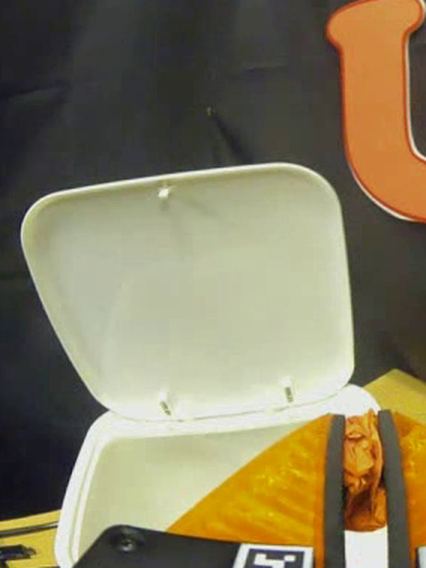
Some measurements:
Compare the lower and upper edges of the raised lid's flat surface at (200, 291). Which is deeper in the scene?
Lower
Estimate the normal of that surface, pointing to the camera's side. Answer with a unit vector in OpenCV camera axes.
[0.06, 0.48, -0.88]
